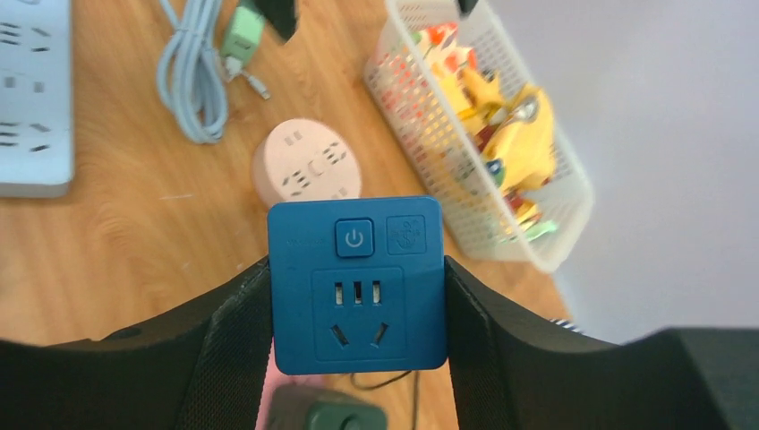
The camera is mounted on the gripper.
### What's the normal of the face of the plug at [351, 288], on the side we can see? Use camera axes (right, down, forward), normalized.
x=-0.02, y=-0.10, z=-1.00

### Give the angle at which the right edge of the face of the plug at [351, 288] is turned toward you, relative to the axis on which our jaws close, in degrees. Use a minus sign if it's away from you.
2

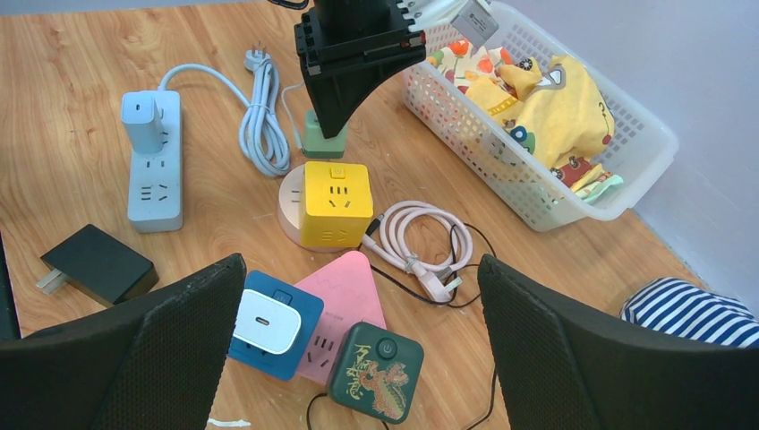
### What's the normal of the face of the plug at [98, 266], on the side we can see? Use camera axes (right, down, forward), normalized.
x=0.27, y=-0.56, z=-0.78

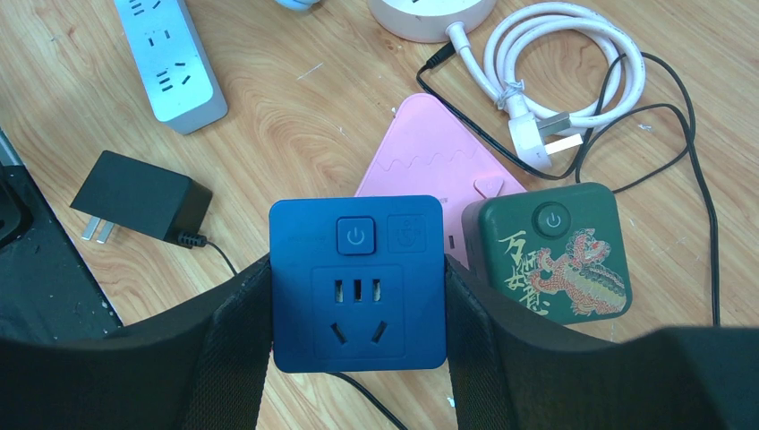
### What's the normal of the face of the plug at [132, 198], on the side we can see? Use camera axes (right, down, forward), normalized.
x=-0.07, y=-0.25, z=-0.97

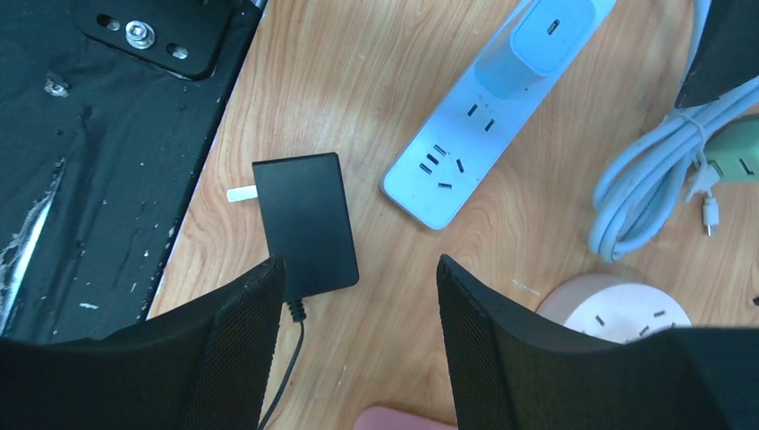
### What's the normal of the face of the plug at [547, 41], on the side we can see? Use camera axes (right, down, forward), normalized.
x=0.14, y=0.06, z=-0.99

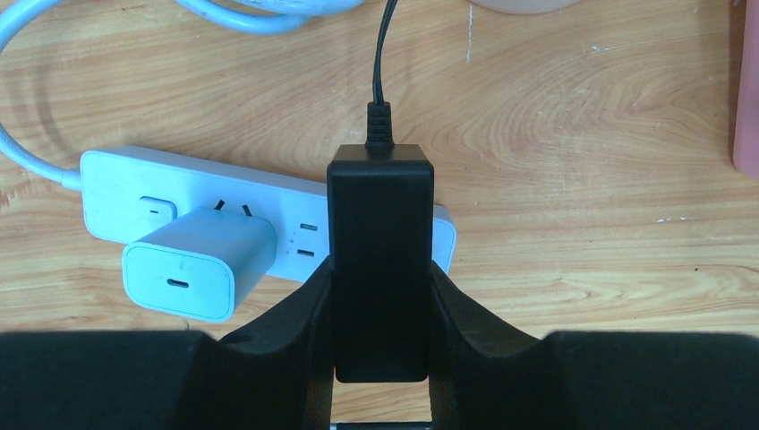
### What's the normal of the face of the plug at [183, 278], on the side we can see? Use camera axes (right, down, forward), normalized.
x=-0.10, y=0.30, z=-0.95

